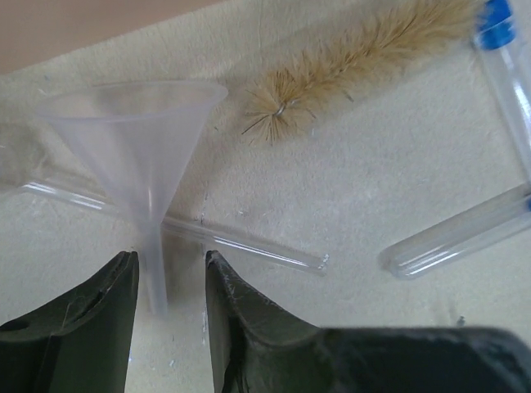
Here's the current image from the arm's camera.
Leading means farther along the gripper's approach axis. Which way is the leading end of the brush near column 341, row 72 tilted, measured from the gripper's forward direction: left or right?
Right
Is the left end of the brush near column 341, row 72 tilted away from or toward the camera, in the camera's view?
Toward the camera
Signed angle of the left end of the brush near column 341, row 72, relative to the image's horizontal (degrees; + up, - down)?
-26
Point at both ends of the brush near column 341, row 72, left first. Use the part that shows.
column 238, row 123 and column 483, row 2
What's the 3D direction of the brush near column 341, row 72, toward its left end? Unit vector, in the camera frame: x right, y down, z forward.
(-0.90, 0.43, -0.11)
